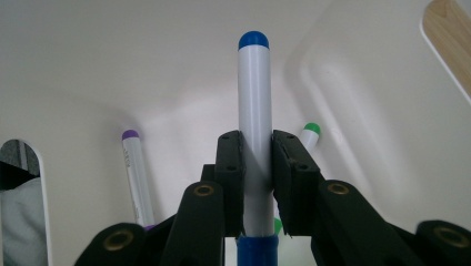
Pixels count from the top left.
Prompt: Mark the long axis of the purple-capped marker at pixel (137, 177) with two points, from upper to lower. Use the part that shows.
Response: (129, 129) and (146, 226)

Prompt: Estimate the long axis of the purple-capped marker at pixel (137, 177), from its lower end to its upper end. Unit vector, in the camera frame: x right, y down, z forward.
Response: x=-0.28, y=-0.92, z=0.26

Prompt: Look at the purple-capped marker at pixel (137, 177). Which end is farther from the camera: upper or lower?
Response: upper

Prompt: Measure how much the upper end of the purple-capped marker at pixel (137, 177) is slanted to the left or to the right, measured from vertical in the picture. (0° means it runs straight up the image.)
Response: 10 degrees left

